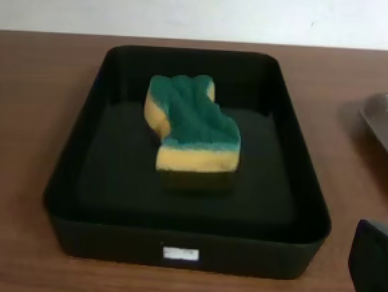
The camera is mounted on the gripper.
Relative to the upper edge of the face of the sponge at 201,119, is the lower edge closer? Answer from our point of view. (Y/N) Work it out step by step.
Normal (right, down, forward): [0.04, -0.76, -0.65]
Result: Y
